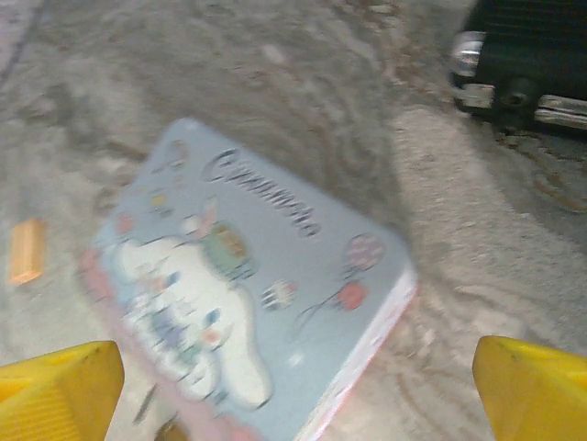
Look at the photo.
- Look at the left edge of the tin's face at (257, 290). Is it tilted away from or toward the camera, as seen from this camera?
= away
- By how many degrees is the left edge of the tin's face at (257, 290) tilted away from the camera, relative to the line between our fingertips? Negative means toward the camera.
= 23
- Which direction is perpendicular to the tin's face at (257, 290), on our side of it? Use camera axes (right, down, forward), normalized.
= (-0.40, -0.27, -0.88)
